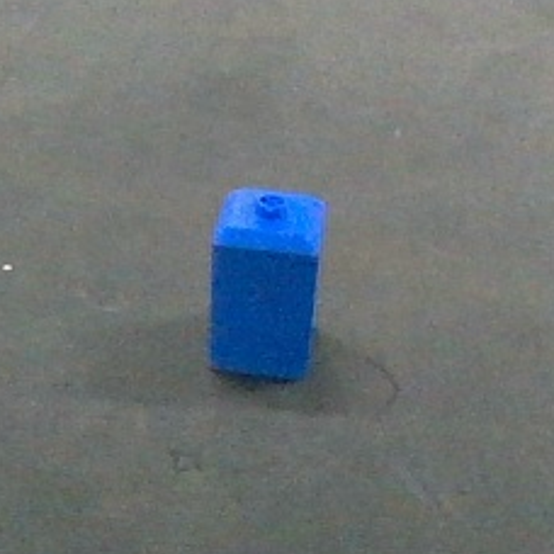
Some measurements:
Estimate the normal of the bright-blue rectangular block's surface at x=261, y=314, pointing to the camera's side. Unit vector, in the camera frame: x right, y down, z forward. (-0.11, 0.56, -0.82)
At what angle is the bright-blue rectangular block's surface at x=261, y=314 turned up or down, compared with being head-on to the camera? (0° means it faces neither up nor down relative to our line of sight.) Down by 36°.
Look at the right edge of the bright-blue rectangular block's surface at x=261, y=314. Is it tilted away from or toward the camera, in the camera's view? Toward the camera.
